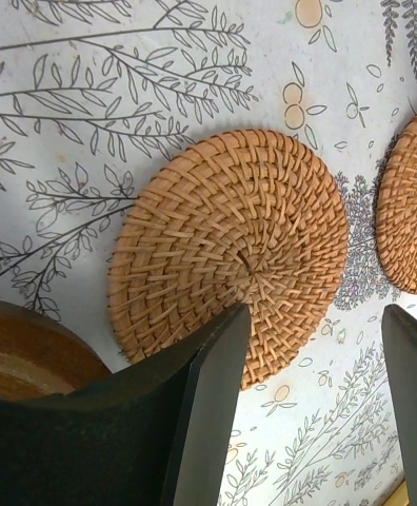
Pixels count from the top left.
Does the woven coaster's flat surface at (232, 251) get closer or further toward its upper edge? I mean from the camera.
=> Closer.
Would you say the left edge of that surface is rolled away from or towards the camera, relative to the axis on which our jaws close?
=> Towards.
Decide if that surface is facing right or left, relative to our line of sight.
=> Right.
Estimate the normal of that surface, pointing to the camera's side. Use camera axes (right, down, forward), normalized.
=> (0.46, 0.25, -0.85)
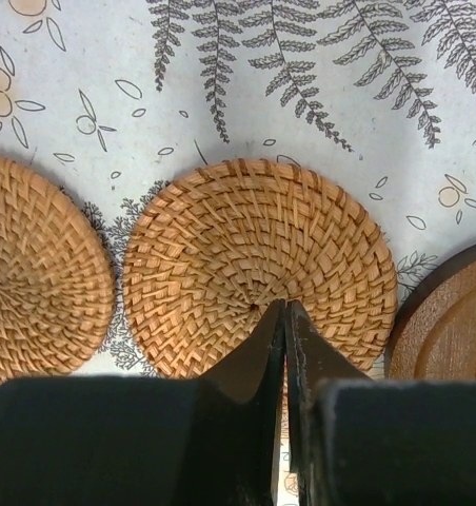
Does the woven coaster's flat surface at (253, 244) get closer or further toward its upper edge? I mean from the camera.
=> Closer.
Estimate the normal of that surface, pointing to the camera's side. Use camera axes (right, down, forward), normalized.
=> (-0.16, 0.32, -0.93)
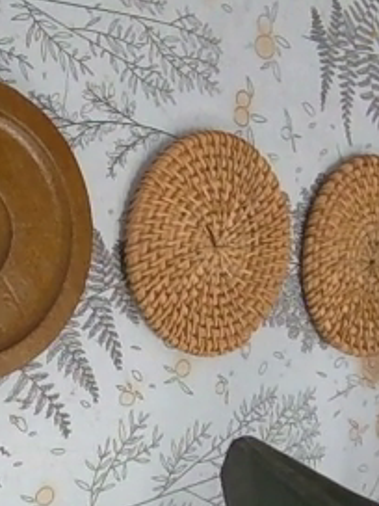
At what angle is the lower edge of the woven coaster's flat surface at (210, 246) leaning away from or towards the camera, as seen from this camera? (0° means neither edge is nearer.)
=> 0 degrees.
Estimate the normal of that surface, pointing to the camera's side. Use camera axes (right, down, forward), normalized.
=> (0.68, 0.00, -0.74)
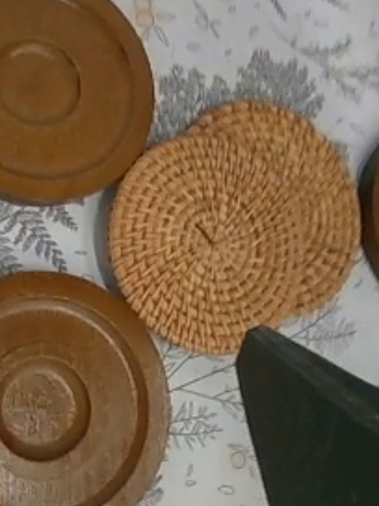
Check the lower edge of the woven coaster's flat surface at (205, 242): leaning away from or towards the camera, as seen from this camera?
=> Towards.
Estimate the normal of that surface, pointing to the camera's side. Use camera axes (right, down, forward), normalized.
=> (0.47, -0.17, -0.87)
